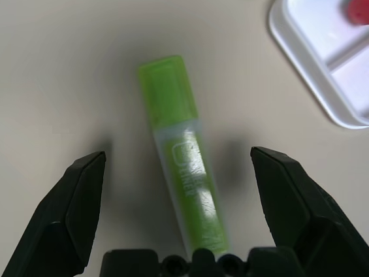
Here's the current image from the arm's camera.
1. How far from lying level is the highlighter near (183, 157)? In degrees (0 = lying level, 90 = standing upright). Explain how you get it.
Ends: upper (158, 59); lower (209, 258)
Axis, lower to upper (right, down, forward): [-0.25, -0.97, -0.02]
Up: [0.08, 0.01, -1.00]
Result: 1°
